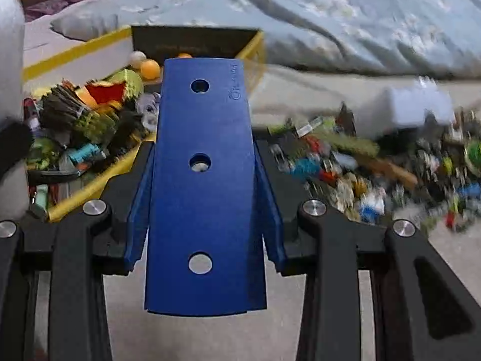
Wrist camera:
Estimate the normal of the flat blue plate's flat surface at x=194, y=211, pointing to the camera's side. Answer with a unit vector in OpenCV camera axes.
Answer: [0.15, -0.37, -0.92]
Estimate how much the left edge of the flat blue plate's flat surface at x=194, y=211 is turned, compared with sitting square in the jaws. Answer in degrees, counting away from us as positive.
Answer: -2
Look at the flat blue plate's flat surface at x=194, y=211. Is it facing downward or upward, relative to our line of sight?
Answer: upward
